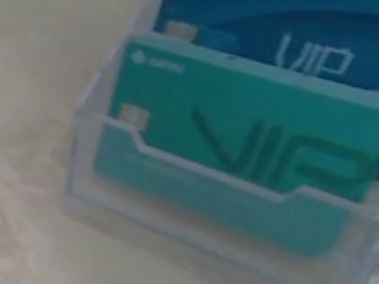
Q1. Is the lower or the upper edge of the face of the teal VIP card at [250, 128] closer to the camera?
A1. Upper

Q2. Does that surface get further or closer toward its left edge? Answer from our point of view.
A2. Further

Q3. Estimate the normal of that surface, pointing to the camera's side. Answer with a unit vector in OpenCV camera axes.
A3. [-0.40, 0.26, -0.88]

